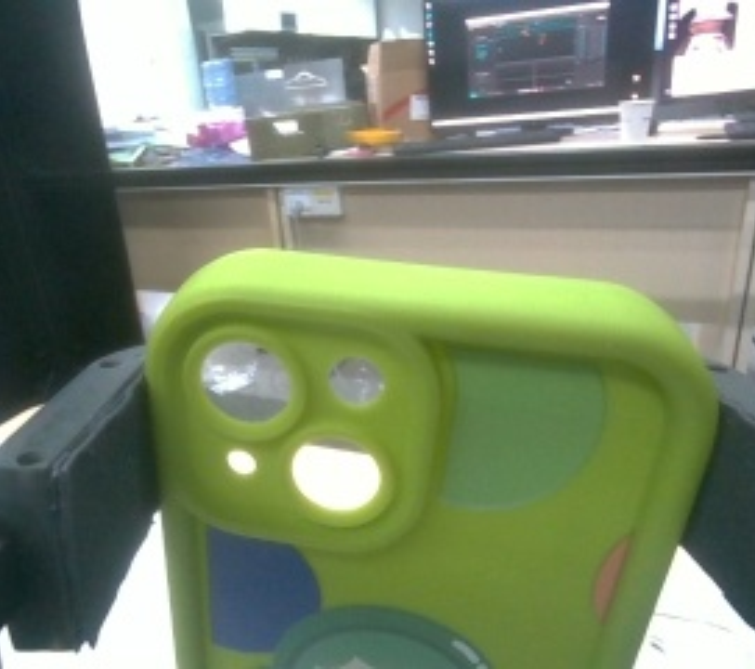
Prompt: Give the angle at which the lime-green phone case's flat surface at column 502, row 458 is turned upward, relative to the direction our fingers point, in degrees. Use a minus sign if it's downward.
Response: -6

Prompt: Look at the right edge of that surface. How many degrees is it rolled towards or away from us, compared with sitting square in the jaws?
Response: 8° towards us

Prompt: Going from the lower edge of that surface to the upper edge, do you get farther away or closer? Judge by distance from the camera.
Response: closer

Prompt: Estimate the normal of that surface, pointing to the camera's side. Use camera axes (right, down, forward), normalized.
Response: (-0.09, 0.38, -0.92)

